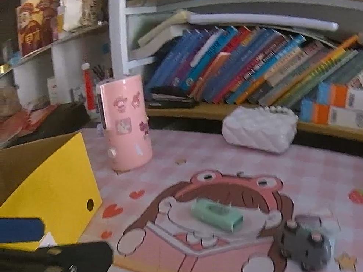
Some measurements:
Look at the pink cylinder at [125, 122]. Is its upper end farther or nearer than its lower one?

nearer

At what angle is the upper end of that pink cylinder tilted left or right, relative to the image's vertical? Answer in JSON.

{"direction": "left", "degrees": 11}

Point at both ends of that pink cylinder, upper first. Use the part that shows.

[117, 76] and [136, 167]

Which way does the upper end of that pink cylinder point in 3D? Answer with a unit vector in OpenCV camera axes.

(-0.15, -0.92, -0.35)

